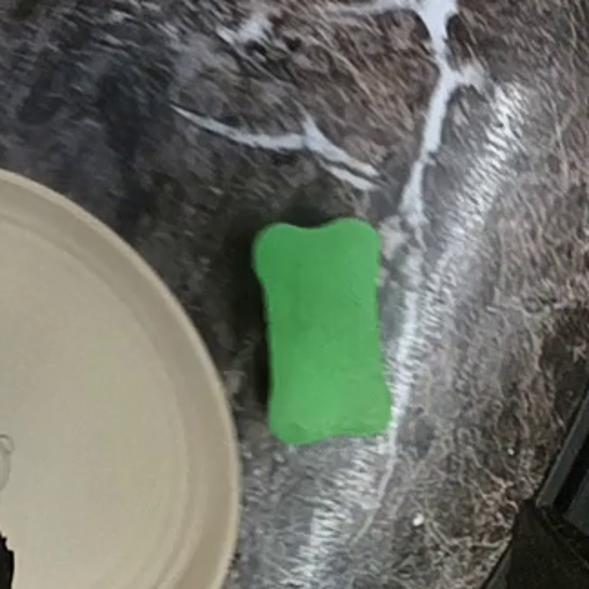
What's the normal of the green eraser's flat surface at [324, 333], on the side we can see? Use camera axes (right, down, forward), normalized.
(0.11, 0.08, -0.99)
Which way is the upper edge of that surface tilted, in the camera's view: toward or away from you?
Toward.
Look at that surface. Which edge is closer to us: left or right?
Left.
